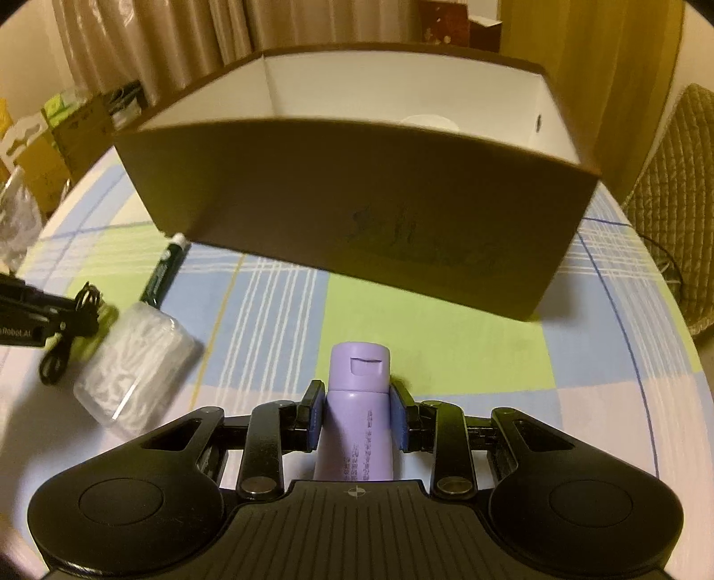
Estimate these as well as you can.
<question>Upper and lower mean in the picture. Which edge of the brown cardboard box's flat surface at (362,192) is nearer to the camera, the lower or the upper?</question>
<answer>the upper edge</answer>
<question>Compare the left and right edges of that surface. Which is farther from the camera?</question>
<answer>the left edge</answer>
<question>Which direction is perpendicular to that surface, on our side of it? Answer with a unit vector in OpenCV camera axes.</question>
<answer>x=-0.35, y=0.76, z=-0.55</answer>
